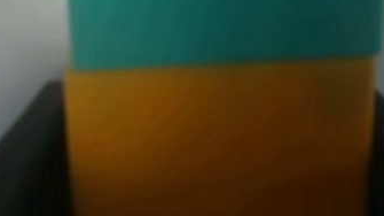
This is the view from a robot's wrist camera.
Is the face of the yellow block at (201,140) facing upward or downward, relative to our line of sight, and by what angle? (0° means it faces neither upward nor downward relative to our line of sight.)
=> 29° downward
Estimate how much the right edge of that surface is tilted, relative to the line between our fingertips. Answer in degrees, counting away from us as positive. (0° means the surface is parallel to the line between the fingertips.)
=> 4
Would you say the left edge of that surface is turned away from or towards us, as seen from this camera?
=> towards us
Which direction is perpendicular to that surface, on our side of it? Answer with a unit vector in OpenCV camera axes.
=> [0.13, 0.44, -0.89]
